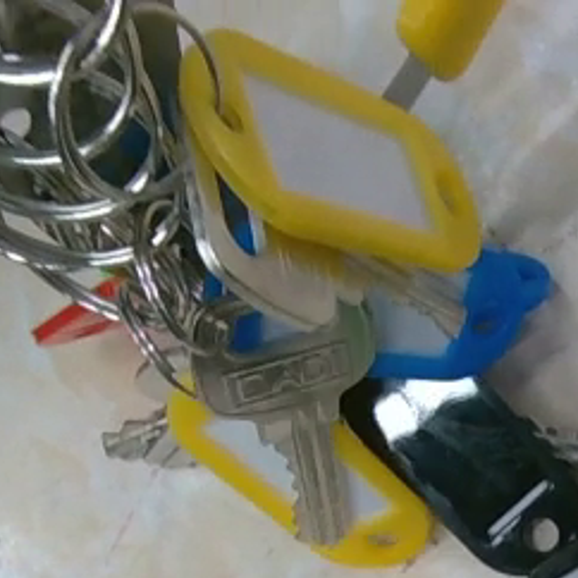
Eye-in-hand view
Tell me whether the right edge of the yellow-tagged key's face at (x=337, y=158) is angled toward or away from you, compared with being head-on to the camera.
away
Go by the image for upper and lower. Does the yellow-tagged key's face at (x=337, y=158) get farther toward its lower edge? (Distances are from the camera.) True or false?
false
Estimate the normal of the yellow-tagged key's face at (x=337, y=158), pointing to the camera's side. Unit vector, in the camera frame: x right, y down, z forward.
x=0.60, y=-0.48, z=-0.64
